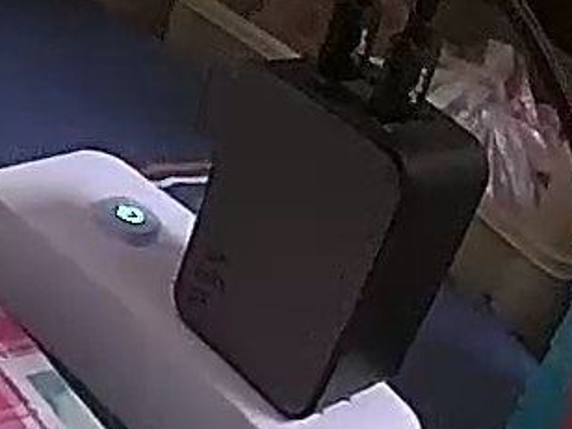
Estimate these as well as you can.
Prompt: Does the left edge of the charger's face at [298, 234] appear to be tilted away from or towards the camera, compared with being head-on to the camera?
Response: away

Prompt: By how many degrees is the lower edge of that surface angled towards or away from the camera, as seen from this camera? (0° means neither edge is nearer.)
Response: away by 16°

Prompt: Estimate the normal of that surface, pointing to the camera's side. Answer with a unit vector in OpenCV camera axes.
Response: x=-0.55, y=0.22, z=-0.81

